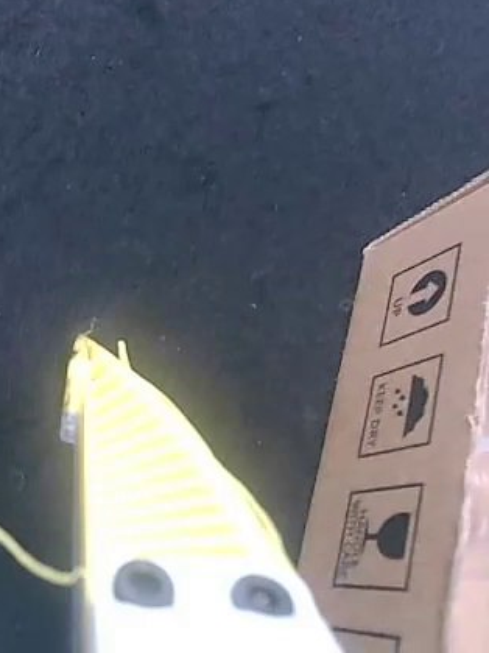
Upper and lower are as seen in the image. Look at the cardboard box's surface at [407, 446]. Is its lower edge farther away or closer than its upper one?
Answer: closer
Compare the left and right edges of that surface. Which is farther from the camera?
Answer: the left edge
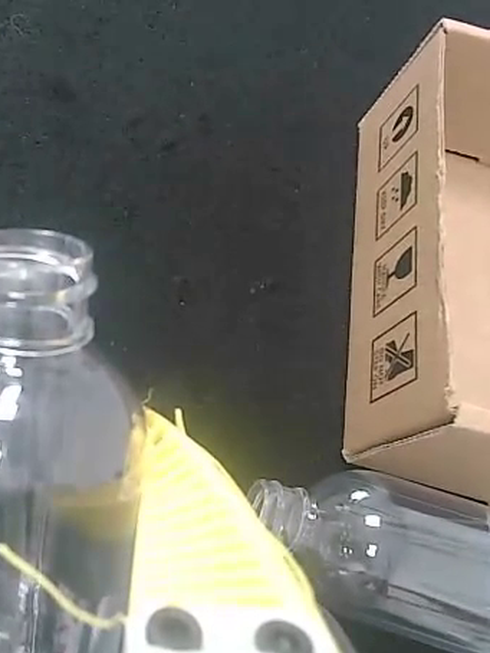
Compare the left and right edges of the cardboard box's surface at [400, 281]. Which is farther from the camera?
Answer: the left edge
